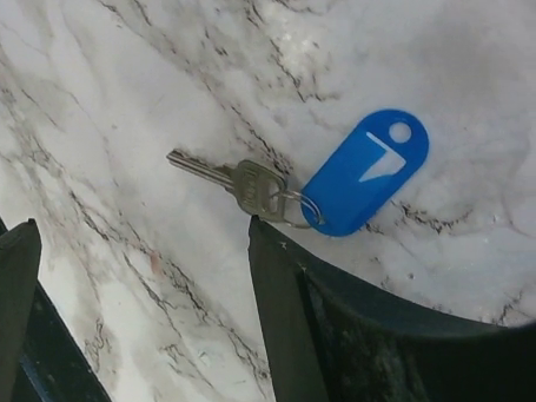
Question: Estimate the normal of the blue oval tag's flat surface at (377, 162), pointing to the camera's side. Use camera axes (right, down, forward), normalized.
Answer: (-0.33, 0.27, -0.90)

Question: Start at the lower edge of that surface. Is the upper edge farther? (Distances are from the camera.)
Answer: no

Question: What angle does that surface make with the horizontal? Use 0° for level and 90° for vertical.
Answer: 6 degrees

